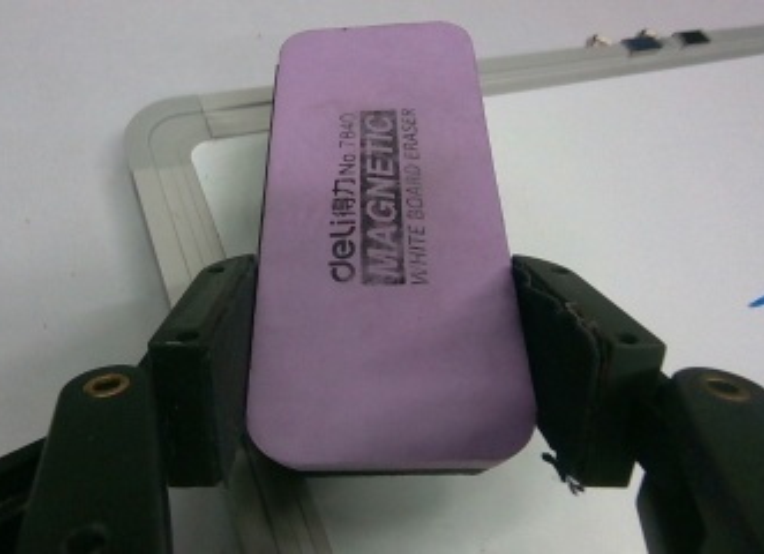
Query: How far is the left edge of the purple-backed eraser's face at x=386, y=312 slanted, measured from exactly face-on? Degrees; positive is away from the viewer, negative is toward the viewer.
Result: -7
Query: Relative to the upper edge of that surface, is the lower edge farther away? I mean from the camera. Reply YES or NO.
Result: NO
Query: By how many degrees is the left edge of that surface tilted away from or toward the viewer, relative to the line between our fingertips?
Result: 1 degree toward the viewer
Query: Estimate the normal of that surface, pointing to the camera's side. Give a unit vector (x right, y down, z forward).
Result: x=0.11, y=-0.39, z=-0.92
